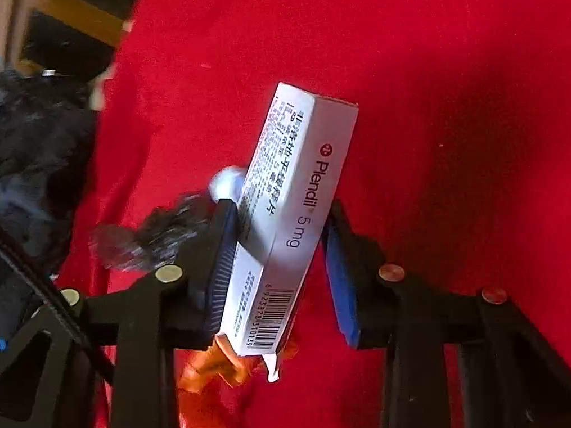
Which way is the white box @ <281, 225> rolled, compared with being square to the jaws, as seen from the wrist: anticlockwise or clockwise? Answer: clockwise
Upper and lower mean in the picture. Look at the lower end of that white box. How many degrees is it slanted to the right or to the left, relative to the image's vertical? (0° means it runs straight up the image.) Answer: 14° to the left
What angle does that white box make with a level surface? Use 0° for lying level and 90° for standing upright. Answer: 11°
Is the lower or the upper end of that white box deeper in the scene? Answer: the lower end
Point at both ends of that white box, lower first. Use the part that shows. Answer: <246, 357> and <312, 90>
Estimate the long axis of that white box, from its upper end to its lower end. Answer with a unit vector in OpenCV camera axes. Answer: (-0.22, 0.93, 0.29)
